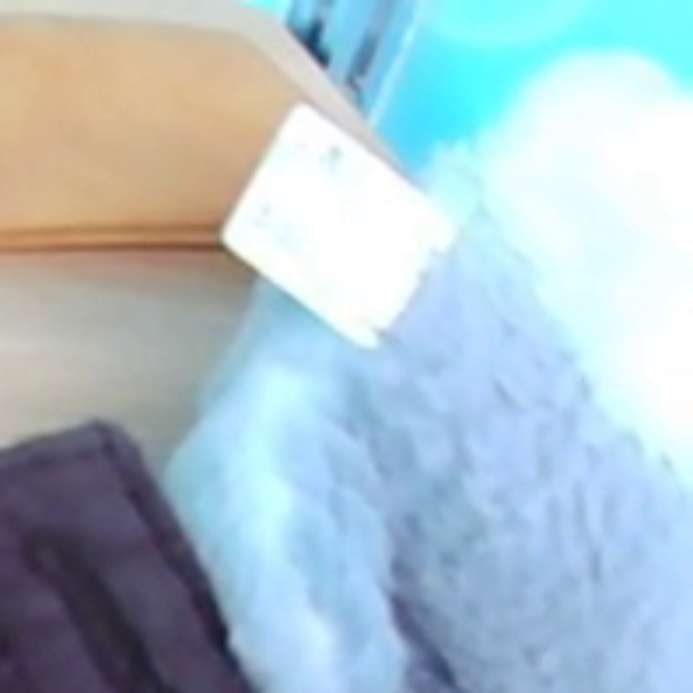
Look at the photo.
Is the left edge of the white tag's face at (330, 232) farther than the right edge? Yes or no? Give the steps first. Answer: Normal (right, down, forward): x=0.26, y=0.31, z=-0.91
Result: No
